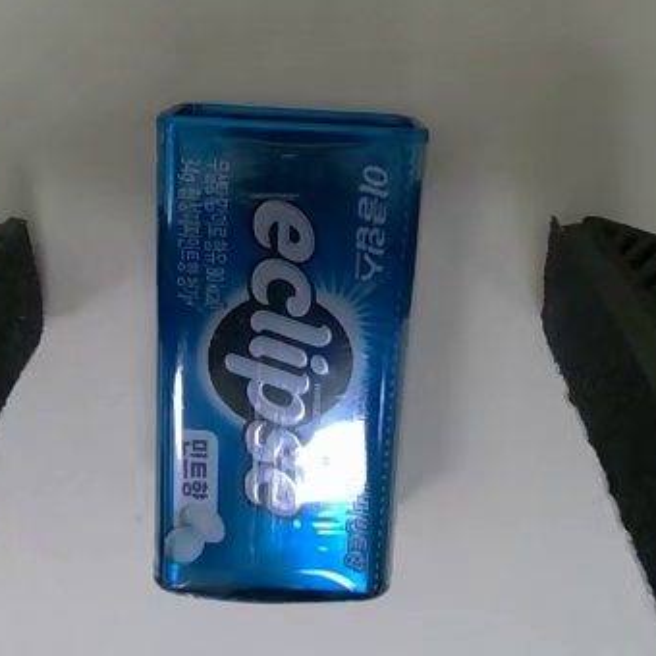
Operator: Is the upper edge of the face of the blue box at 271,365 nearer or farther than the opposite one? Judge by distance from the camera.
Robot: nearer
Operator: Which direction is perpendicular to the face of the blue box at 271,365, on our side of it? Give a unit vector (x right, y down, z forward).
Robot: (0.01, 0.35, -0.94)
